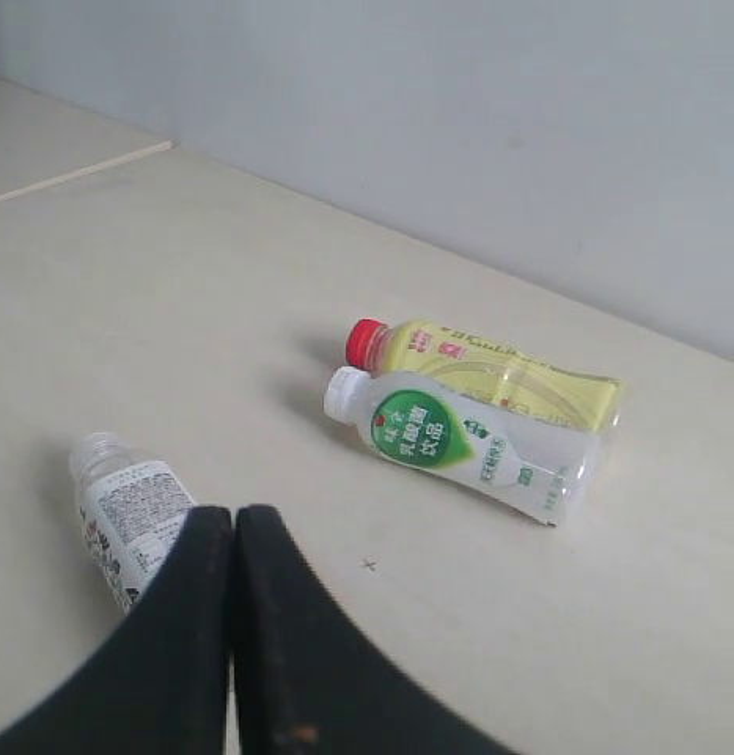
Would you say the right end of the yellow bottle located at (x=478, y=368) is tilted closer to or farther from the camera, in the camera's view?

closer to the camera

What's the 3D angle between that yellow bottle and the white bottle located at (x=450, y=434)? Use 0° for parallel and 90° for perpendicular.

4°

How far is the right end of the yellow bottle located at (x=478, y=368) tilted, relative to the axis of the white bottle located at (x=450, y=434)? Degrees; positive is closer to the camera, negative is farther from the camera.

4

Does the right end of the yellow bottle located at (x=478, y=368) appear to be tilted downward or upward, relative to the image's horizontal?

downward

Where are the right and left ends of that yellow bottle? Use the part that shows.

(x=618, y=414) and (x=352, y=328)

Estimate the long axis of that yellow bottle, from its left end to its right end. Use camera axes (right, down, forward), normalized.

x=0.85, y=0.31, z=-0.42

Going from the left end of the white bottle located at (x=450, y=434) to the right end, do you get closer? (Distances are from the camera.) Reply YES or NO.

YES

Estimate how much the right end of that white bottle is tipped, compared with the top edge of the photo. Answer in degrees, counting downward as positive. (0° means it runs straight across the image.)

22

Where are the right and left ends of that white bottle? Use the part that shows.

(x=585, y=488) and (x=328, y=386)

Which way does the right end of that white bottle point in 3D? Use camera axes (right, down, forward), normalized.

x=0.87, y=0.34, z=-0.35

